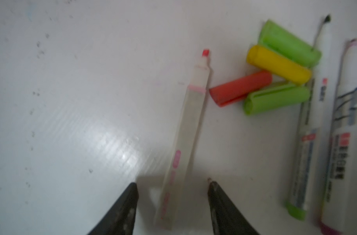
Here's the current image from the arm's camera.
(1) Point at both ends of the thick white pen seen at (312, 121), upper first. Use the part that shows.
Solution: (329, 14) and (296, 218)
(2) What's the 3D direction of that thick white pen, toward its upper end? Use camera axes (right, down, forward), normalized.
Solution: [0.21, -0.98, 0.02]
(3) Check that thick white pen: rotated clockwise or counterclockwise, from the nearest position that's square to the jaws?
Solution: Clockwise.
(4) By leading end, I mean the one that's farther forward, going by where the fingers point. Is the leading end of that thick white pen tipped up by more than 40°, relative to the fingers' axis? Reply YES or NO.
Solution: YES
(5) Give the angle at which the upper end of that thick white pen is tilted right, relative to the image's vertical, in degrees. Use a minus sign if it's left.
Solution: 9
